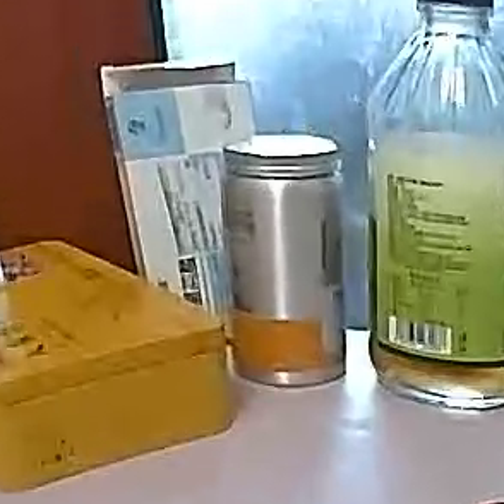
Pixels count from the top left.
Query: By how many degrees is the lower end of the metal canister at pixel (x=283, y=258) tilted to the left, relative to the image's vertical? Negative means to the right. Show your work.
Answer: Ends: lower (x=293, y=384); upper (x=271, y=134)
Result: -5
